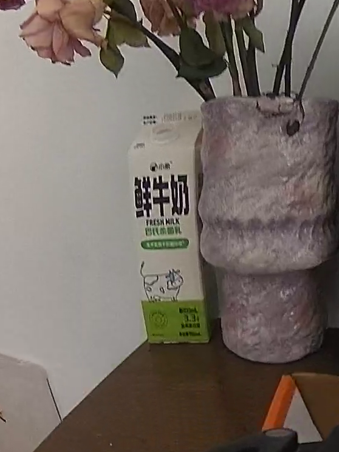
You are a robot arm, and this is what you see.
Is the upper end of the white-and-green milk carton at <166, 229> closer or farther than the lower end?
closer
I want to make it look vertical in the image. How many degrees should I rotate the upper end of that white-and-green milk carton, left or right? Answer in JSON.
{"turn": "right", "degrees": 4}
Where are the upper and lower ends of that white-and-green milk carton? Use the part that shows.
<164, 112> and <180, 347>
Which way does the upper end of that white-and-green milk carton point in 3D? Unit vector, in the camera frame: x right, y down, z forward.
x=-0.08, y=-0.98, z=-0.18
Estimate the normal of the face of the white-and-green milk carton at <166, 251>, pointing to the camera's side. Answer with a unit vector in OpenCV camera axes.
x=-0.30, y=0.21, z=-0.93
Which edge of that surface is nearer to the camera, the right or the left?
the right edge
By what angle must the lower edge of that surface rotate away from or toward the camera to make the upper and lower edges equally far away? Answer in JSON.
{"turn": "toward", "degrees": 16}
